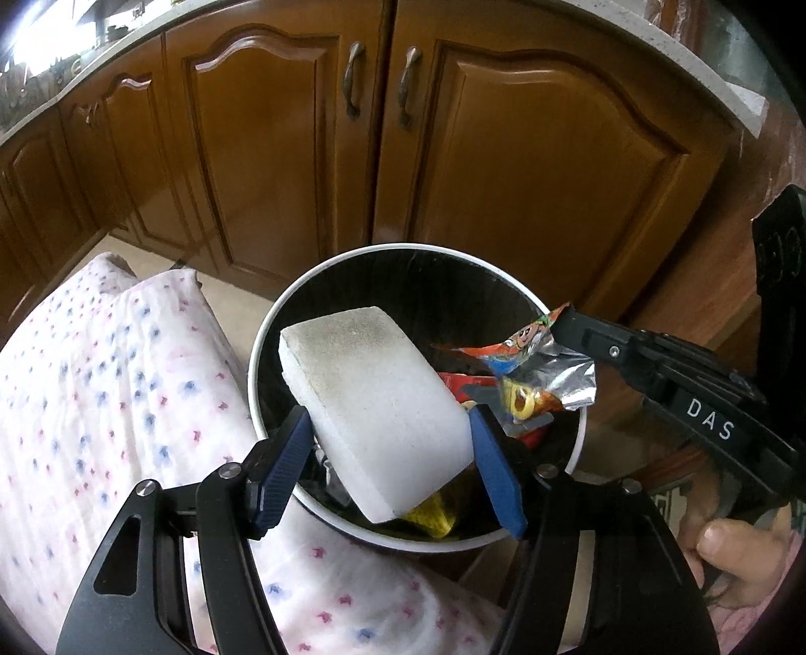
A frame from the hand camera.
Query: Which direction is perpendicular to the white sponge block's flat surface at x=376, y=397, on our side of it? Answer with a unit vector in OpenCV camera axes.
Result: (0.32, -0.63, -0.71)
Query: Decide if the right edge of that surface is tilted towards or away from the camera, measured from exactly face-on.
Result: Away from the camera
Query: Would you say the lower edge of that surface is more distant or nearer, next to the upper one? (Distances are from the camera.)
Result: Nearer
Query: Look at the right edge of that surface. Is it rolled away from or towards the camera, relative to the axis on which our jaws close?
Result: Away from the camera
